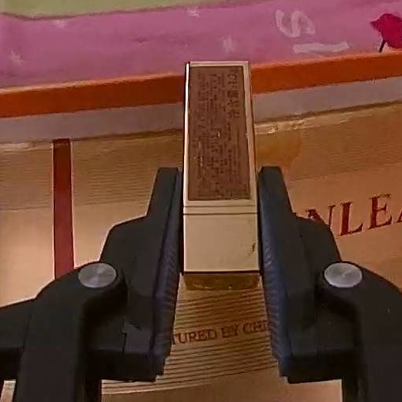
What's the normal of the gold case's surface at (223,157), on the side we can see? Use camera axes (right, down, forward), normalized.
(0.05, -0.39, -0.92)
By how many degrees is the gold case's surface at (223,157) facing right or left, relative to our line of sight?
6 degrees right.
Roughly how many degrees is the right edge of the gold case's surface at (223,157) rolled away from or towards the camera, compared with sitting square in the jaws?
4 degrees away from the camera.
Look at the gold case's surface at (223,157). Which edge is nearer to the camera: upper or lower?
The lower edge.
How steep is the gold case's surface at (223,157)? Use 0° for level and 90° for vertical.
3 degrees.
